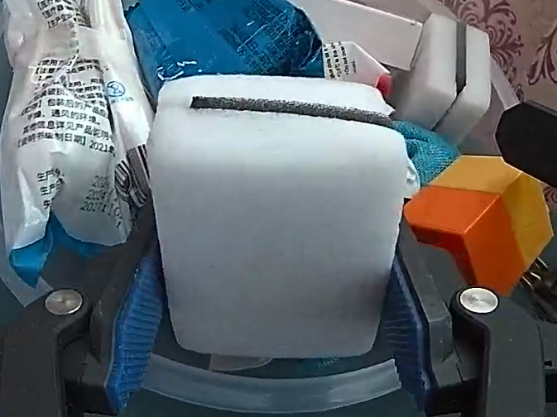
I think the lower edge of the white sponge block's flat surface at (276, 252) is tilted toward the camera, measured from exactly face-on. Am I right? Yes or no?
no
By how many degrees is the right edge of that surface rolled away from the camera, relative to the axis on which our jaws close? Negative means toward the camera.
-2
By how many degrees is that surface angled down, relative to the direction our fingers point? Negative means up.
3
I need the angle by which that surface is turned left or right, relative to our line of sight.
2 degrees left
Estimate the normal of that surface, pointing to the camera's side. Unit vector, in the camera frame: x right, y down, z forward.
[-0.02, 0.56, -0.83]
